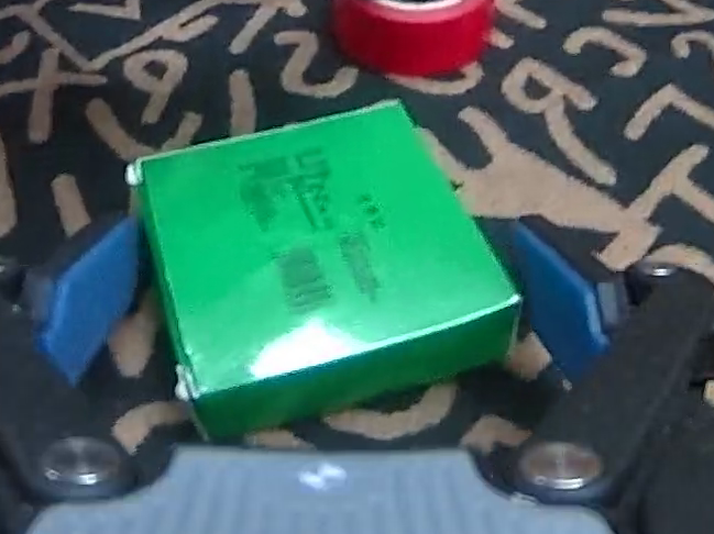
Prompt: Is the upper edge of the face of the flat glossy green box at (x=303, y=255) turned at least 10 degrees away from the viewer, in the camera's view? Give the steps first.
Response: Normal (right, down, forward): x=0.03, y=-0.55, z=-0.84
Result: yes

